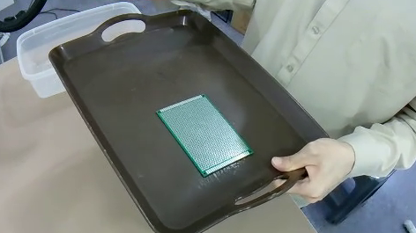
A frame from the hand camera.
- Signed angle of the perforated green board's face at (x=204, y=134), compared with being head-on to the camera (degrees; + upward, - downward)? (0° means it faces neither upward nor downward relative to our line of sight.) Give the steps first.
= Normal (right, down, forward): (0.20, -0.64, -0.74)
Result: 38
